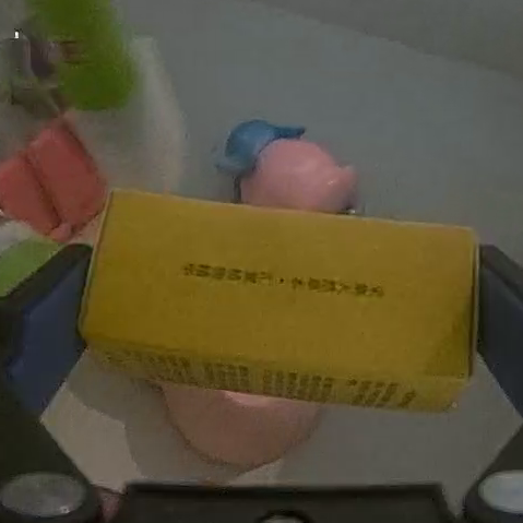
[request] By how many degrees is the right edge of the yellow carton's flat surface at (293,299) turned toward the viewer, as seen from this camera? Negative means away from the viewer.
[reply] 0
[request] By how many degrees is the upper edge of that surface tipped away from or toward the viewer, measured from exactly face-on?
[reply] away from the viewer by 20°
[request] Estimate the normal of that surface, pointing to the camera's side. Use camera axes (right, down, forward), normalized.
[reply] [-0.03, -0.38, -0.92]
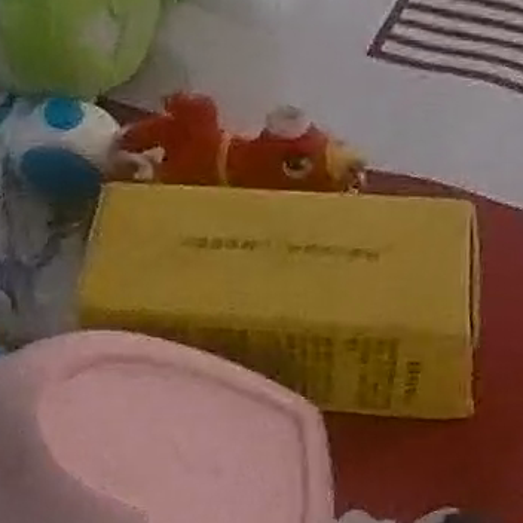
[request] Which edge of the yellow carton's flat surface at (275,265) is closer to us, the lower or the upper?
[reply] the lower edge
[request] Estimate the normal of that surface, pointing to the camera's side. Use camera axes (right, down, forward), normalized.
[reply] [-0.06, -0.56, -0.83]
